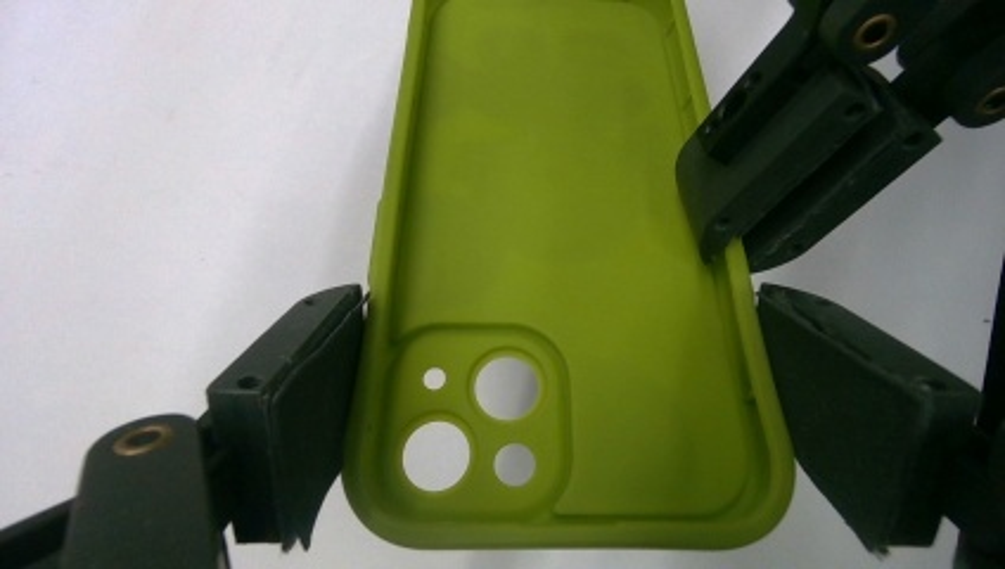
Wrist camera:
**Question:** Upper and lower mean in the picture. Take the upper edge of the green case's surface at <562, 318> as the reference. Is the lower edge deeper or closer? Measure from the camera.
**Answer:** closer

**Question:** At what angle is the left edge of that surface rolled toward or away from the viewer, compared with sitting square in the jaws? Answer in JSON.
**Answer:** {"direction": "away", "degrees": 2}

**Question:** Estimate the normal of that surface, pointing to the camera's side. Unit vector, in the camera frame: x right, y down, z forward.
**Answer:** [-0.03, -0.49, -0.87]

